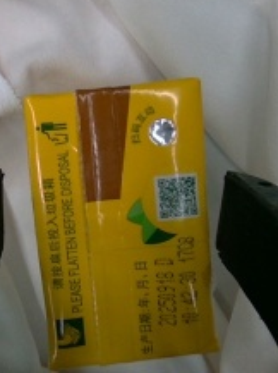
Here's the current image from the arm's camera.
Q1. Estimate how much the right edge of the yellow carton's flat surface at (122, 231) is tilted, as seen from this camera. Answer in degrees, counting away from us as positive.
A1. 7

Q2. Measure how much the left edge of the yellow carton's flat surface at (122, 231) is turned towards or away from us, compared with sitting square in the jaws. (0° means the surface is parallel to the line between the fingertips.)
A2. 0°.

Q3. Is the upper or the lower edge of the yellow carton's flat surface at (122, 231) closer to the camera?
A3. Upper.

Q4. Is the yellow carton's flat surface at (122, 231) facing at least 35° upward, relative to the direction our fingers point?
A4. No.

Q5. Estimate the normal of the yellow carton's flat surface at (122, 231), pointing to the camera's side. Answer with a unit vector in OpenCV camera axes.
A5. [0.17, 0.09, -0.98]

